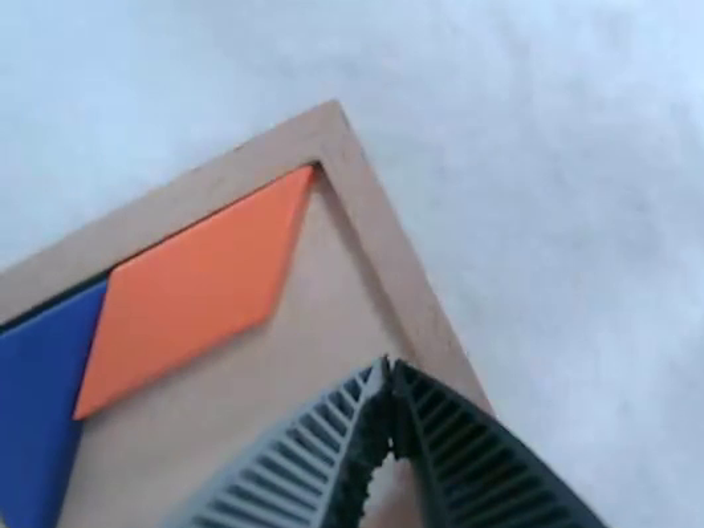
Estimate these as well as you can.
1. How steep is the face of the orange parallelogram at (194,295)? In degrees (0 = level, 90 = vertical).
2 degrees
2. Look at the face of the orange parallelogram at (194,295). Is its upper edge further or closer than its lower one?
closer
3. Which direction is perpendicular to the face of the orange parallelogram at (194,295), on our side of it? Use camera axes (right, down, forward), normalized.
(-0.03, 0.15, -0.99)
